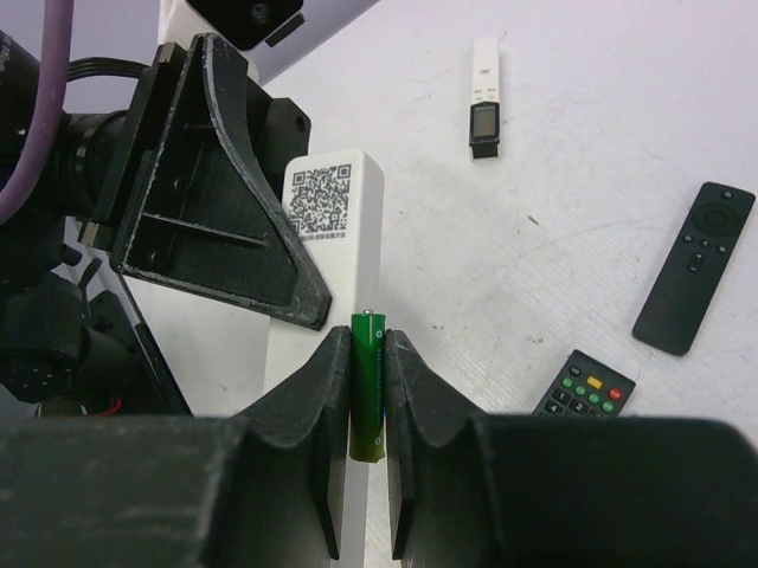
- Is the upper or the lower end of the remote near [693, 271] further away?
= Upper.
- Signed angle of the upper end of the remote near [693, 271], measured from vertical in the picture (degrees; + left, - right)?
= -26
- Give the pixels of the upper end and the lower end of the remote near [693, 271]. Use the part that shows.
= [734, 187] and [655, 347]
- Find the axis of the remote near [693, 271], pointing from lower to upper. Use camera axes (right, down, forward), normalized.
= (0.55, -0.80, 0.23)
